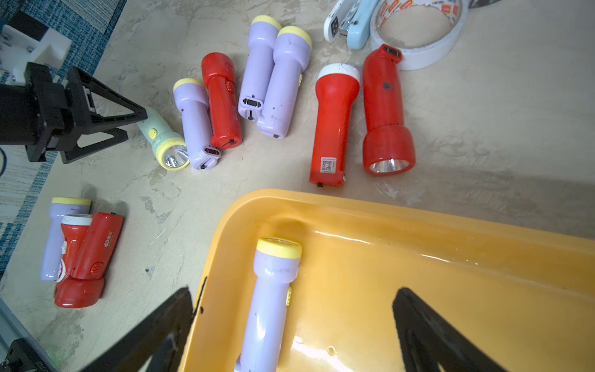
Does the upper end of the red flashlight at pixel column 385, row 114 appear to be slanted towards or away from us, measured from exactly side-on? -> Away.
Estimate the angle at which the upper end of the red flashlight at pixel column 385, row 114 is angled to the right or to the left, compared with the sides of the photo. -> Left by 5 deg.
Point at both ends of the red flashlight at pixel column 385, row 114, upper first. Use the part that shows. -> column 379, row 45 and column 391, row 174
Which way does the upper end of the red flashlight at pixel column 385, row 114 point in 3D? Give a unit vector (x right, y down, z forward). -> x=0.03, y=-0.96, z=0.26
